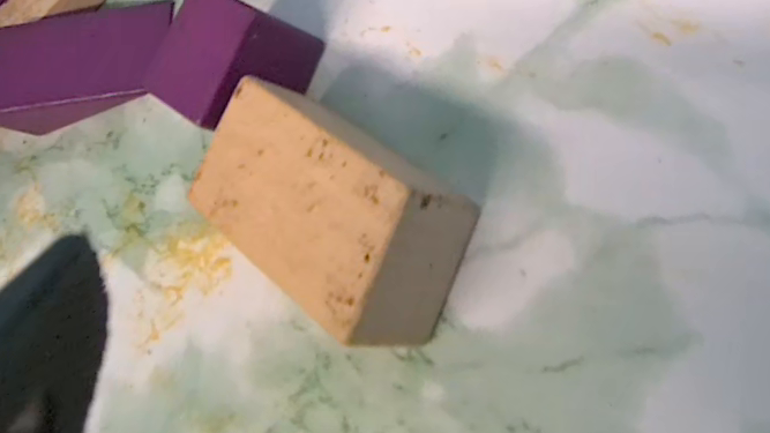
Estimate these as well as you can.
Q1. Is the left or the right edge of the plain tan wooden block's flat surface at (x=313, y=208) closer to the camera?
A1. the right edge

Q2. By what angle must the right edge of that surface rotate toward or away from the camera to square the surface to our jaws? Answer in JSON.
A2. {"turn": "away", "degrees": 30}

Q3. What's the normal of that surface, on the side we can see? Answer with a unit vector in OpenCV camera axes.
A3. (-0.56, -0.13, -0.82)

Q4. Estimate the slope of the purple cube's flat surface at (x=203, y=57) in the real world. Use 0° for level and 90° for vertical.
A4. 3°

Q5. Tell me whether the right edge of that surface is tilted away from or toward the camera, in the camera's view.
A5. toward

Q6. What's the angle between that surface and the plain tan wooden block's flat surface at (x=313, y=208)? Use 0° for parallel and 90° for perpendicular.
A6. 3°

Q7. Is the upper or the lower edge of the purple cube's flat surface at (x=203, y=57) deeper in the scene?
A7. the upper edge

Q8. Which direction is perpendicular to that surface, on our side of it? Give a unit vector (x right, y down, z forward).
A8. (-0.52, -0.11, -0.84)

